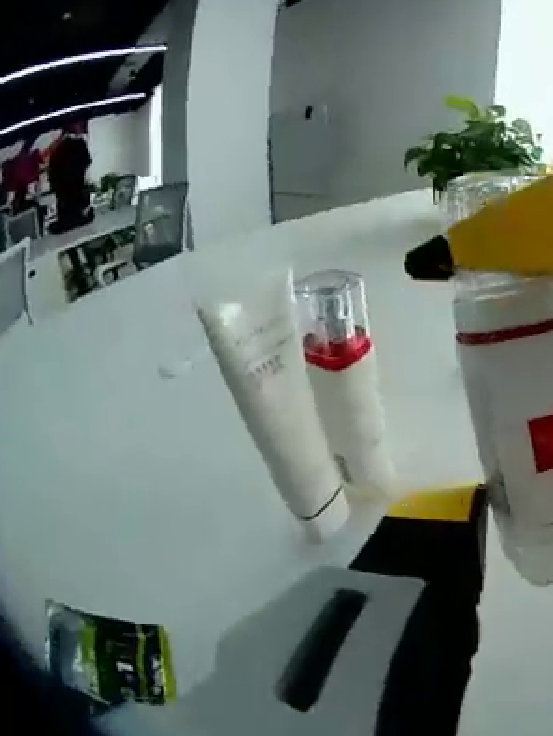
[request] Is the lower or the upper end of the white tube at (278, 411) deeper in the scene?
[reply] the lower end
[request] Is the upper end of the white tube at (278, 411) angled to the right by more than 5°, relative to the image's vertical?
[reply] no
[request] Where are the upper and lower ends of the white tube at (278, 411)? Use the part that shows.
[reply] (243, 282) and (333, 532)
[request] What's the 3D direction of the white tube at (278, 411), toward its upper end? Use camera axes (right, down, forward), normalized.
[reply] x=-0.25, y=-0.86, z=-0.45
